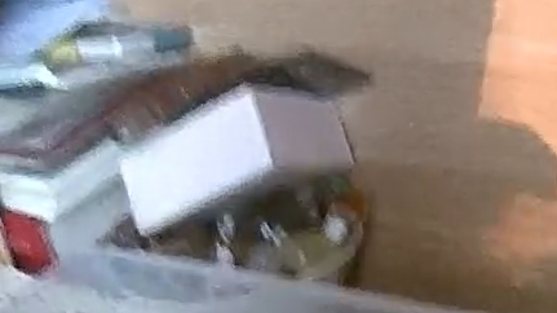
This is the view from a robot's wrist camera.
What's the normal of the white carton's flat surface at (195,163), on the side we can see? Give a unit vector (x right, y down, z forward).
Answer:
(-0.46, 0.11, -0.88)
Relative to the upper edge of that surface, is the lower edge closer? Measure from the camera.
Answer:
no
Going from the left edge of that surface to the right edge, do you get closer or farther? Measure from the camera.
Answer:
closer
